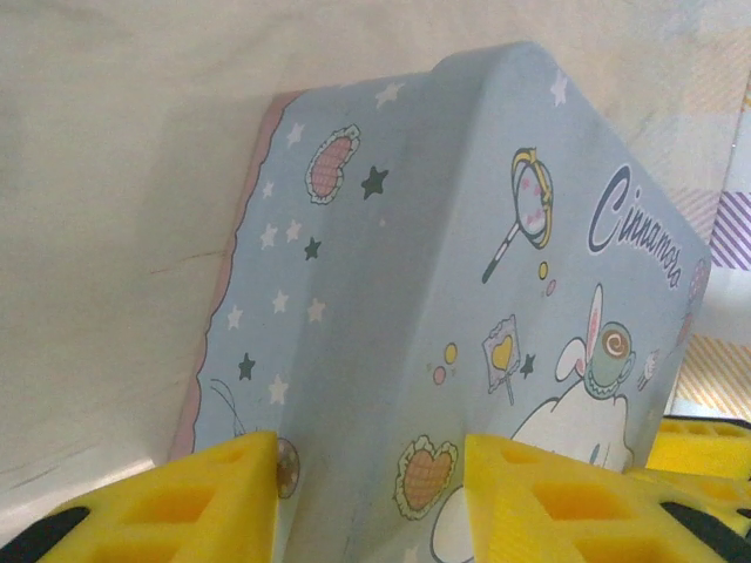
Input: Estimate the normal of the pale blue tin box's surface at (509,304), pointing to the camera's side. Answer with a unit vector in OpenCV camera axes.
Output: x=0.66, y=0.20, z=-0.72
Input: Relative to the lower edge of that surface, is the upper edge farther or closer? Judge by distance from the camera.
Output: Closer
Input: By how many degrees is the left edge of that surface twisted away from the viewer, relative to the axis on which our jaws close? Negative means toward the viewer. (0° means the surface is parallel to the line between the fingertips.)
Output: -41
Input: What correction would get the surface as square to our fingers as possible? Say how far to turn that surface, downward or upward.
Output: Turn it 10 deg down
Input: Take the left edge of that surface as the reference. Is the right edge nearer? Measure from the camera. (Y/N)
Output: N
